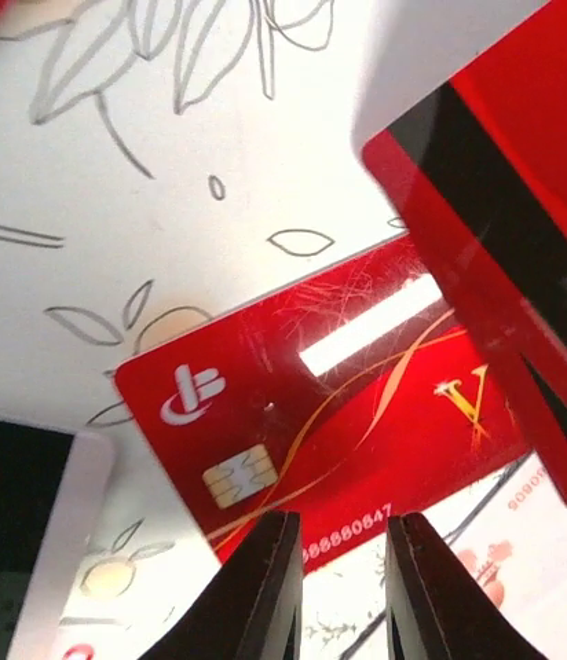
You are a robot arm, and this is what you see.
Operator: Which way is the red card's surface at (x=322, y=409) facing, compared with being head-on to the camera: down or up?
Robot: down
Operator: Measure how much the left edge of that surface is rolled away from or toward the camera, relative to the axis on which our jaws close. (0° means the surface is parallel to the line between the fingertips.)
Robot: toward by 21°
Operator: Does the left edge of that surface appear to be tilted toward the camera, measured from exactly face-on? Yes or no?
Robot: yes
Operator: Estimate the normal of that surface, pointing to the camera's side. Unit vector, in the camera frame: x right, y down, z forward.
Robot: x=0.26, y=0.33, z=-0.91
